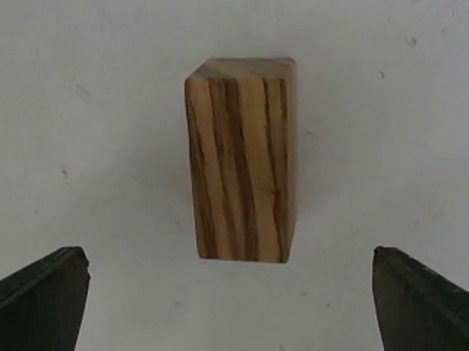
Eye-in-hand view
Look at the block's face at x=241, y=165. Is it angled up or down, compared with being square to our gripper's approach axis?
Up.
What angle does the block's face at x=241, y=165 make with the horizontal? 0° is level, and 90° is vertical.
1°.
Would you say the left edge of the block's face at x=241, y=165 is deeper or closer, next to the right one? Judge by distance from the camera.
Deeper.
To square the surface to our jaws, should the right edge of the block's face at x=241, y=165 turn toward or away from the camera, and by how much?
Turn it away from the camera by 10°.
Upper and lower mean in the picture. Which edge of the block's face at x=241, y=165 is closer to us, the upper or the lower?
Upper.
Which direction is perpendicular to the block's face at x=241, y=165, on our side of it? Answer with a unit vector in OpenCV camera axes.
(-0.19, 0.38, -0.90)
